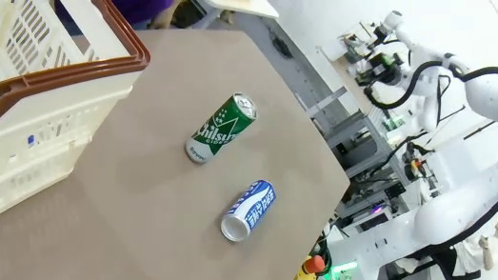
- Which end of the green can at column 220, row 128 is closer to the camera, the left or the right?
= the right end
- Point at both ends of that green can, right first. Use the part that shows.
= column 251, row 99 and column 190, row 158
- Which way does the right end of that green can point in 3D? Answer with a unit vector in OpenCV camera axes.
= (0.66, -0.57, -0.49)
